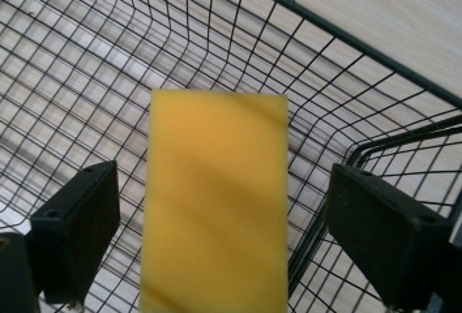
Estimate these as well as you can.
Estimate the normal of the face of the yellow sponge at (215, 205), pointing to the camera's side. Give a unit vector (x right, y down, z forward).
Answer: x=0.13, y=-0.13, z=-0.98
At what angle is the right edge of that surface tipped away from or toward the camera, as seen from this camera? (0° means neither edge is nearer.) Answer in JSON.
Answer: {"direction": "away", "degrees": 5}
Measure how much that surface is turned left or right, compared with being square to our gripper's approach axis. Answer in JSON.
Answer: {"direction": "none", "degrees": 0}
